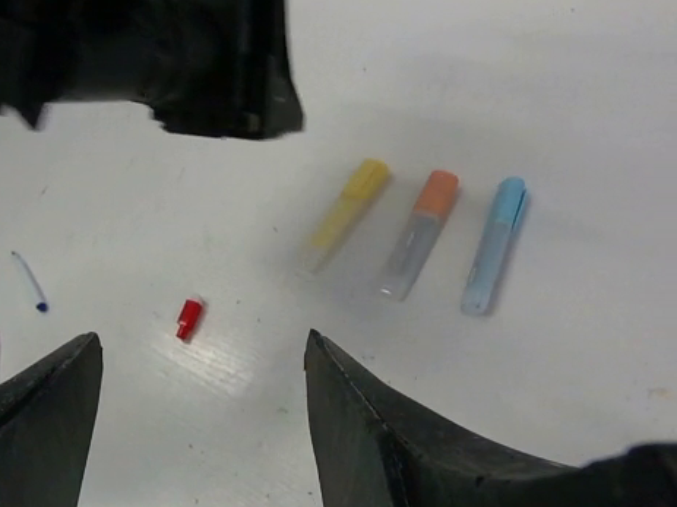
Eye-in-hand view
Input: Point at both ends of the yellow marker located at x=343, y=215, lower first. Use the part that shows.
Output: x=307, y=268 and x=380, y=161
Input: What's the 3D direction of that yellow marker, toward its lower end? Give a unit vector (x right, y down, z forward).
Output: (-0.54, 0.81, -0.21)
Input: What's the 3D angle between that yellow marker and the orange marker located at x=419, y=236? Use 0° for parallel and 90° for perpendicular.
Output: 7 degrees
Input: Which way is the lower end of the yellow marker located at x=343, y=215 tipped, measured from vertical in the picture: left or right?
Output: left
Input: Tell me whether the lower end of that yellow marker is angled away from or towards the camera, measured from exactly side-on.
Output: towards
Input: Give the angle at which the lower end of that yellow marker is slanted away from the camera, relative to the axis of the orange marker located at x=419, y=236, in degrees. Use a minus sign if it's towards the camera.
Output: 4
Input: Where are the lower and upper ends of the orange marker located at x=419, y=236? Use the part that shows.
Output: x=388, y=297 and x=450, y=173
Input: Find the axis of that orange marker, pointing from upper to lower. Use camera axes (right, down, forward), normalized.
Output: (-0.44, 0.86, -0.26)
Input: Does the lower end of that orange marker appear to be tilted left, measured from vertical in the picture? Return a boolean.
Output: true
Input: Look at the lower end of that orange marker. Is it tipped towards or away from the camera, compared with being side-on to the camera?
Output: towards
